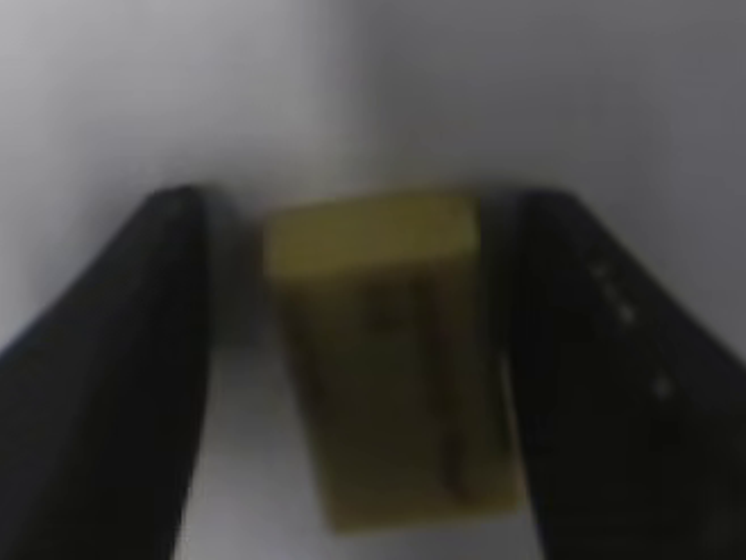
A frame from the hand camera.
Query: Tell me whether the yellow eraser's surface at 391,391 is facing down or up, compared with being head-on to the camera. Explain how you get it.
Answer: Normal (right, down, forward): (0.04, 0.56, -0.83)
Result: down
